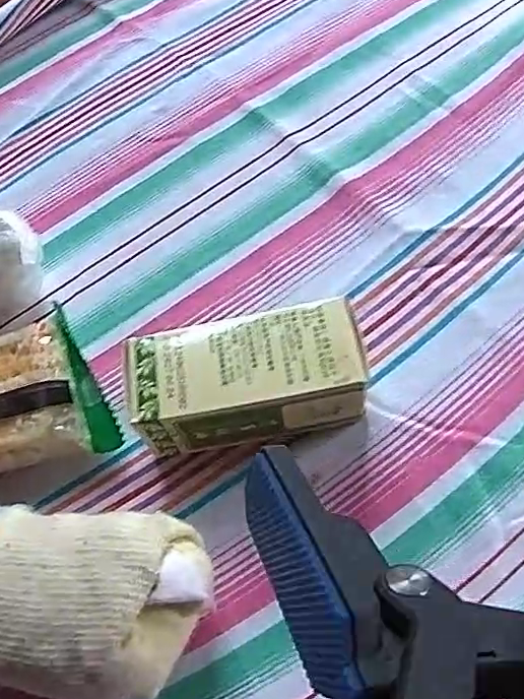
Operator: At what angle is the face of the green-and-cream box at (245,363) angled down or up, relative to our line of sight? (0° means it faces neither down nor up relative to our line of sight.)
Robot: up by 27°
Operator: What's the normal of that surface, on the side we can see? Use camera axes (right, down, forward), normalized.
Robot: x=-0.10, y=-0.47, z=-0.87
